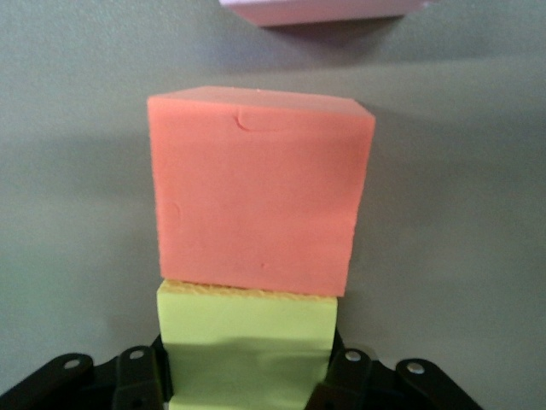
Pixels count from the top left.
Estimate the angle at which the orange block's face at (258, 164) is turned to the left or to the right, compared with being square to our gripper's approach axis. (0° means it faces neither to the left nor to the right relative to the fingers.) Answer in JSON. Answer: {"direction": "left", "degrees": 4}
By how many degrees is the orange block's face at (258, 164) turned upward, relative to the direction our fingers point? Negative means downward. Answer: -11
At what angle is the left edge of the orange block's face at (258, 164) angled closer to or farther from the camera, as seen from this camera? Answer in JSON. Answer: {"direction": "farther", "degrees": 7}
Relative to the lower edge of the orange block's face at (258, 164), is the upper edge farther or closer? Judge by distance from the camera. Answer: Closer
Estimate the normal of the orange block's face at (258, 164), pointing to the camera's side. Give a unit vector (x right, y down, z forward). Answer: x=-0.07, y=0.27, z=-0.96
